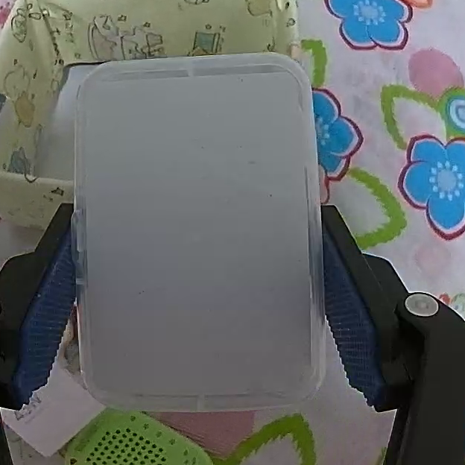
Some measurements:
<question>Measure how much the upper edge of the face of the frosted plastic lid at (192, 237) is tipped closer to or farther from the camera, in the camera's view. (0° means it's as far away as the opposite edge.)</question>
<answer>Closer by 3 deg.</answer>
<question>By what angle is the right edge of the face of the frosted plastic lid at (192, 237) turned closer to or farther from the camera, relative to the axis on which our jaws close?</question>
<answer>Closer by 6 deg.</answer>
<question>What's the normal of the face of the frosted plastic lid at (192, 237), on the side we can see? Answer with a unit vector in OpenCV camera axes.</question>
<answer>[-0.03, 0.04, -1.00]</answer>
